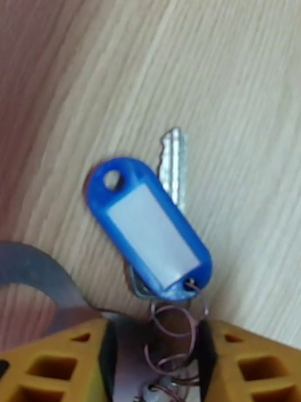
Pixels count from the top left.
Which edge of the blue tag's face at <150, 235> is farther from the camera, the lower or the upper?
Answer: The lower edge.
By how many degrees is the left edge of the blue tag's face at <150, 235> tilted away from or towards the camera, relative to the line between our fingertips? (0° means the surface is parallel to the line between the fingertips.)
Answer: 2° towards the camera.
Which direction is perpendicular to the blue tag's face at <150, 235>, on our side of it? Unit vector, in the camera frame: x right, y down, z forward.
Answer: [0.02, 0.10, -0.99]
